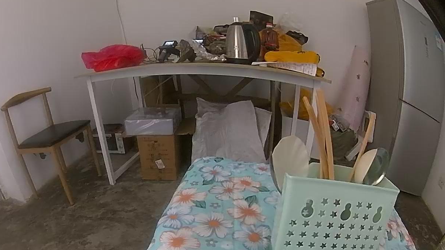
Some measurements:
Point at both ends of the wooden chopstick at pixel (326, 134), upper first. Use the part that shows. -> (317, 89) and (331, 179)
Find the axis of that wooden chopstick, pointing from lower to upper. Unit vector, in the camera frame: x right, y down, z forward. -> x=-0.34, y=-0.91, z=-0.23
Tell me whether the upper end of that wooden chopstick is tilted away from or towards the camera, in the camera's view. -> Towards the camera.
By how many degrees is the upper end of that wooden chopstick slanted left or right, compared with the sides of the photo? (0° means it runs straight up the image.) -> 9 deg left.
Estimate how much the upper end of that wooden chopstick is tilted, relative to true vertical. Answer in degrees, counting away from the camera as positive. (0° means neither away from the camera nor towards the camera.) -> -9
